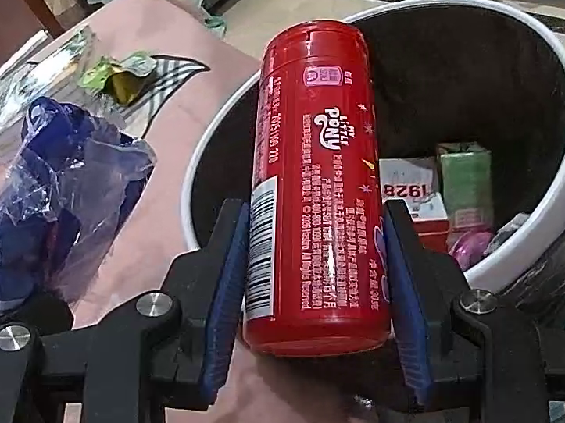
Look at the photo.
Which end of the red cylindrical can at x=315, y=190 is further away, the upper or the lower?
Upper

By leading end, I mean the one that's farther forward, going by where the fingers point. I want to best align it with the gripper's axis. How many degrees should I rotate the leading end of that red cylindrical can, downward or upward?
Turn it down by 36°

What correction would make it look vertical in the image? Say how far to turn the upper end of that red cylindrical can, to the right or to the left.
0°

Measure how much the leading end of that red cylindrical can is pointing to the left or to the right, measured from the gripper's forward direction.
0°

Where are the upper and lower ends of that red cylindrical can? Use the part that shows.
x=314, y=20 and x=315, y=358

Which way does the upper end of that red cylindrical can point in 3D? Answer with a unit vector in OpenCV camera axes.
[0.03, -0.91, 0.42]

